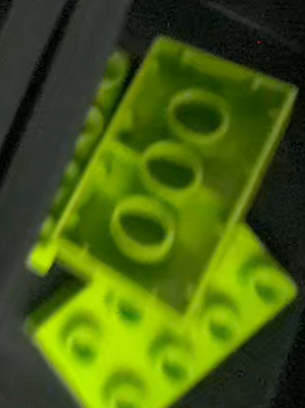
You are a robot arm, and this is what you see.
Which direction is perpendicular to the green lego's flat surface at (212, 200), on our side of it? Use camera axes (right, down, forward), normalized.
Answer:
[0.09, -0.20, -0.98]
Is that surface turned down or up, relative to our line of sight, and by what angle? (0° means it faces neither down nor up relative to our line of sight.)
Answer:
up by 12°
